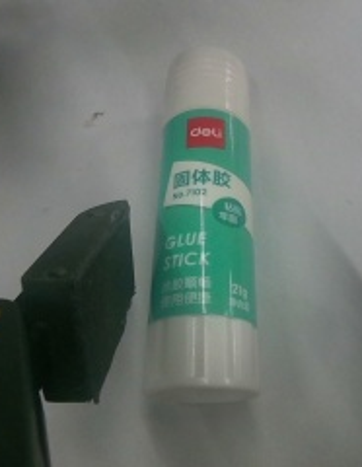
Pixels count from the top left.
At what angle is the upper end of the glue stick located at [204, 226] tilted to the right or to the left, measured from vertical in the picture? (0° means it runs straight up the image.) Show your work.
Ends: upper [206, 49]; lower [202, 401]
Result: right by 1°
